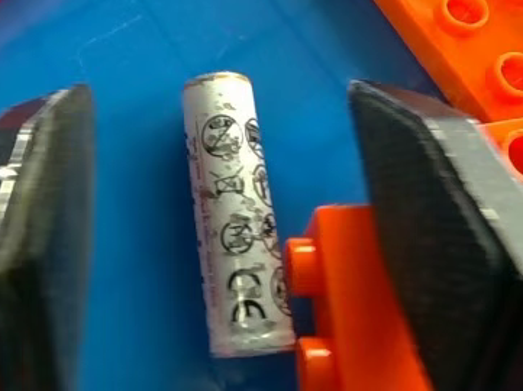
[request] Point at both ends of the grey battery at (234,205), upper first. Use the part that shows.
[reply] (212,73) and (259,354)
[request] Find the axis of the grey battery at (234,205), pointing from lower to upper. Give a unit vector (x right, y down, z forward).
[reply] [-0.17, -0.96, 0.21]
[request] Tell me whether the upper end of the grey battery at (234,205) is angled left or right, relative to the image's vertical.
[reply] left
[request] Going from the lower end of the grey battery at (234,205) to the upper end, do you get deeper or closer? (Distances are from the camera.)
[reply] deeper
